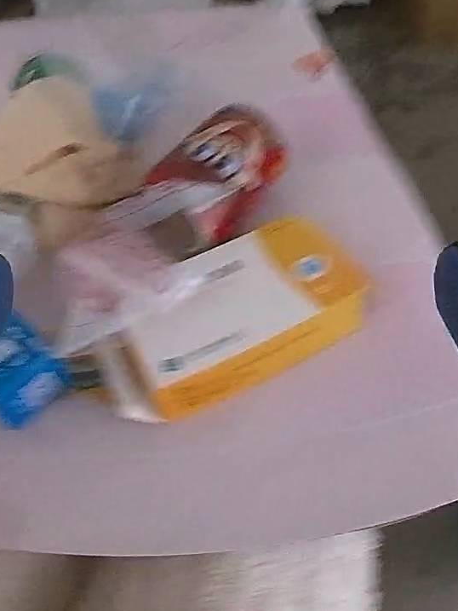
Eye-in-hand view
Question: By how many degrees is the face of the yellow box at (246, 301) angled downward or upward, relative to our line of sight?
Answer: up by 37 degrees

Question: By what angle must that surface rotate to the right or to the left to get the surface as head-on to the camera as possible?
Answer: turn it right by 4 degrees

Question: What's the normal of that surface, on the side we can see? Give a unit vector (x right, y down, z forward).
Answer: (-0.08, -0.60, -0.80)

